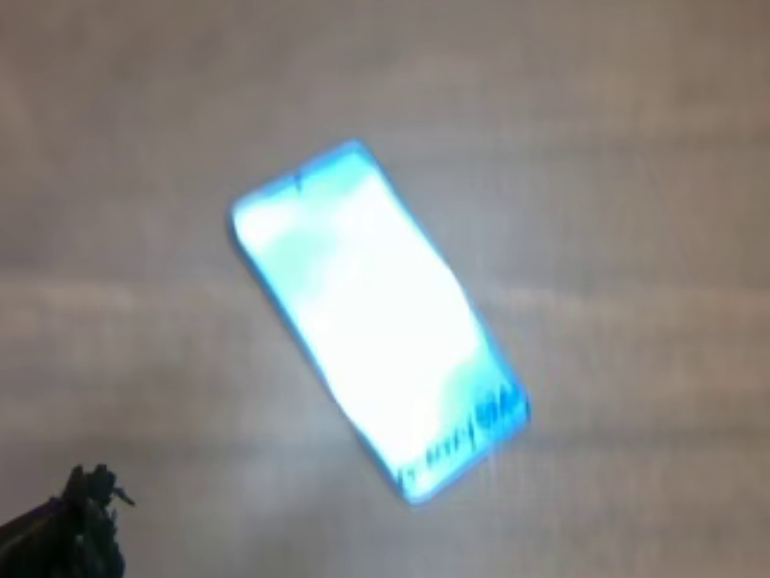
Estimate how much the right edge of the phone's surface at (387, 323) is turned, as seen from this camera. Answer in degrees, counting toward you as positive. -8
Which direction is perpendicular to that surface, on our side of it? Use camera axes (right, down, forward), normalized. (0.13, -0.12, -0.98)
